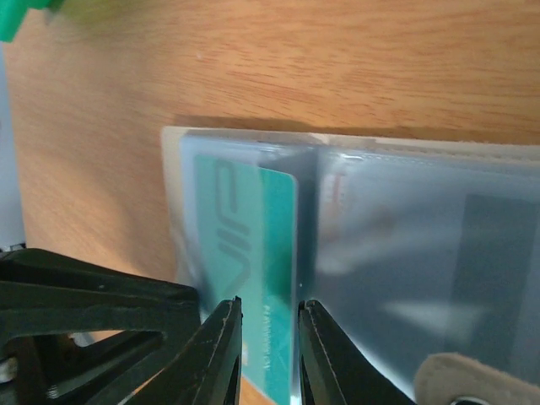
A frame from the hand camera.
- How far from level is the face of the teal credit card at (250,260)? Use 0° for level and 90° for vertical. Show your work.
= Normal (right, down, forward): [-0.71, 0.19, -0.68]
Up: [-0.67, 0.16, -0.72]
Result: 4 deg
